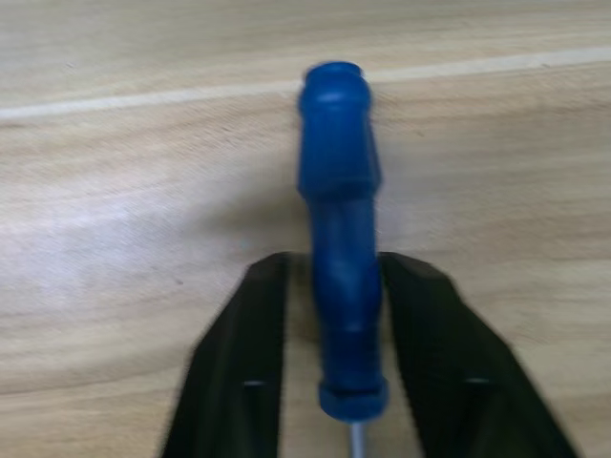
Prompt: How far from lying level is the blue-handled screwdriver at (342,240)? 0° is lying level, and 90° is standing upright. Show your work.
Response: Ends: upper (329,62); lower (355,422)
Axis, lower to upper (right, down, forward): (-0.08, -1.00, -0.04)
Up: (0.01, 0.01, -1.00)
Result: 2 deg.

